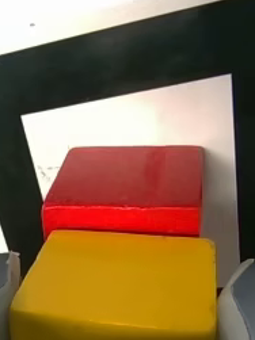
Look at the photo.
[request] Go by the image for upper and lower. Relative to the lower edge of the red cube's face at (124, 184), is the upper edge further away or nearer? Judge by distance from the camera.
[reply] further away
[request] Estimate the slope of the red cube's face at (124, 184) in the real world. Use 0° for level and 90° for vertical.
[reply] 89°
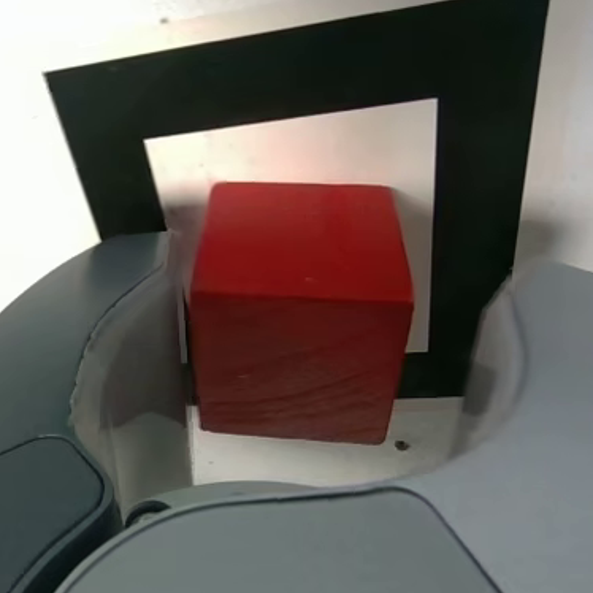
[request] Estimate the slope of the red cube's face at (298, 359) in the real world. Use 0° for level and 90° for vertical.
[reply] 3°
